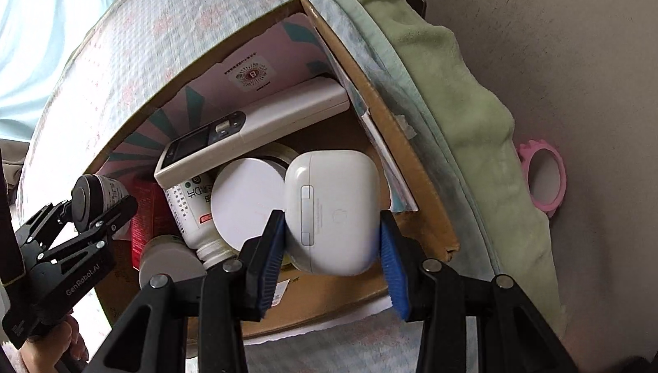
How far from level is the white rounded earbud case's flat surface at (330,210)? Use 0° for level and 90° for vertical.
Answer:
9°
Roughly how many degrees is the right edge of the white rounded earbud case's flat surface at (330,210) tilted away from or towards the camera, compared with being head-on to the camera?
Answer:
towards by 3°
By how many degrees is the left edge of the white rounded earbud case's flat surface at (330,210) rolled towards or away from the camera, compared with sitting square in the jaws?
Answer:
away by 3°
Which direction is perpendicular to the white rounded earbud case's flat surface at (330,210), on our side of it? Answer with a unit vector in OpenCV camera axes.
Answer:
x=-0.06, y=-0.12, z=-0.99
